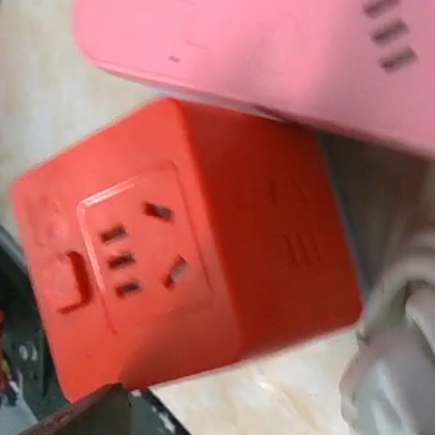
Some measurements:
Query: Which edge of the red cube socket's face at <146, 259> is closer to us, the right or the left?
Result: The right edge.
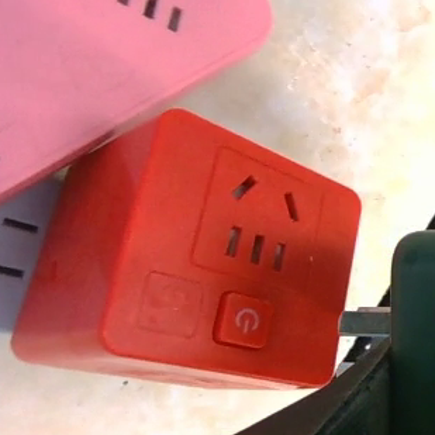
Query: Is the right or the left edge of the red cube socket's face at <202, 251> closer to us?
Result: The left edge.
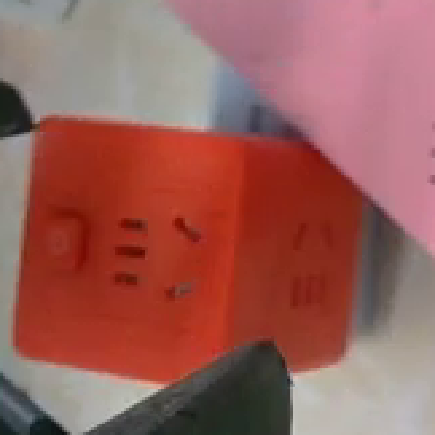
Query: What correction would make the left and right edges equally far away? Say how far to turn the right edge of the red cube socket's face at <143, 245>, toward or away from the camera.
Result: Turn it 37° away from the camera.
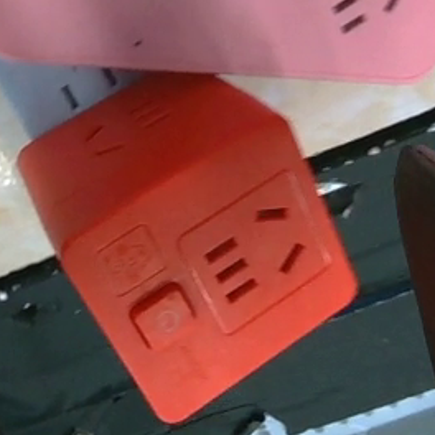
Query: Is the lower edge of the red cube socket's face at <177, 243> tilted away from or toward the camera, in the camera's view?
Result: Away from the camera.
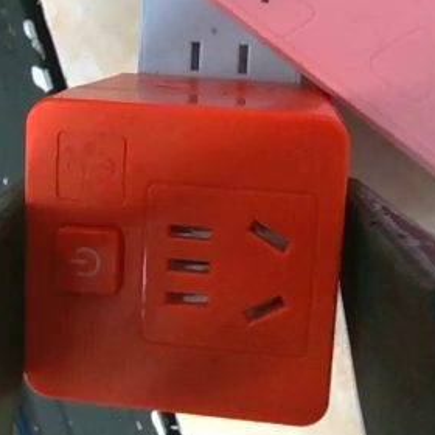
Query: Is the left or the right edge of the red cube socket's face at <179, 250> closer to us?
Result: The right edge.
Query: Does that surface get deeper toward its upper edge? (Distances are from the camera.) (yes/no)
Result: No.
